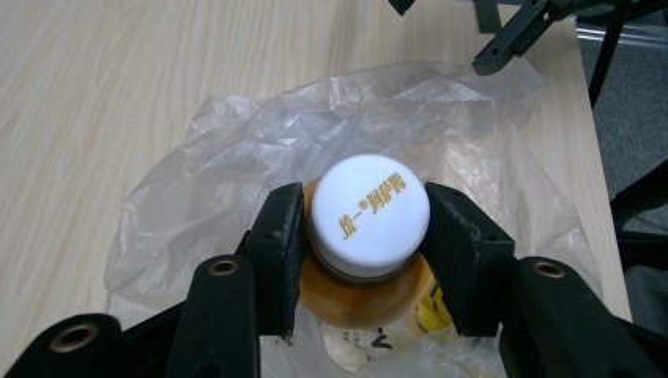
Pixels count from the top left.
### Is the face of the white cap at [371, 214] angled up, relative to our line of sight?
yes

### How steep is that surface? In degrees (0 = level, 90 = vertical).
0°

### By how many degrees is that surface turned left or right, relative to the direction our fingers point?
1° right

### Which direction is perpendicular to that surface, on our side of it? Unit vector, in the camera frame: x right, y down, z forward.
[0.02, -0.34, -0.94]

